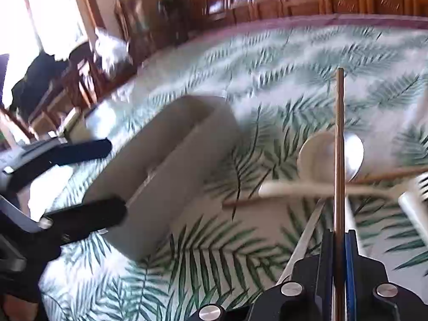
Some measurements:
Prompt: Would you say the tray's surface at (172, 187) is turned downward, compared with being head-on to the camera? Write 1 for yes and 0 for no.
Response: 1

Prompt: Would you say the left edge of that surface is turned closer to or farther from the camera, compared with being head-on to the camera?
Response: closer to the camera

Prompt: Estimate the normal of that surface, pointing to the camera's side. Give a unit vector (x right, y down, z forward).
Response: [0.65, 0.20, -0.73]

